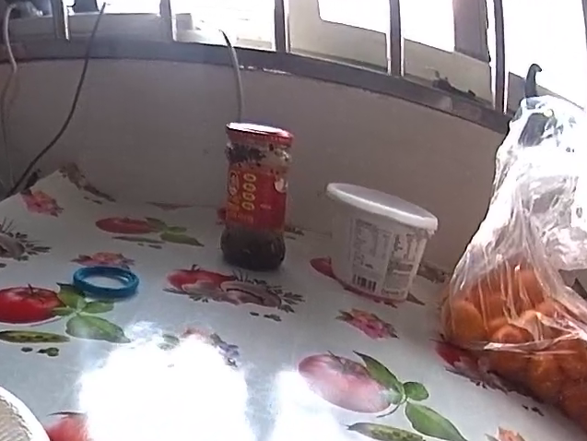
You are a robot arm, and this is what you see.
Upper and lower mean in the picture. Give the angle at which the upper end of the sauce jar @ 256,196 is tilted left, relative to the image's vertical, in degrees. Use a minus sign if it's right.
-4
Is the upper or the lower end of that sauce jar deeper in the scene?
the lower end
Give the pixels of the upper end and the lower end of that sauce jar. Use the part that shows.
260,124 and 249,268
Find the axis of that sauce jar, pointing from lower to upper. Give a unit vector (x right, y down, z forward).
(0.17, -0.96, -0.24)
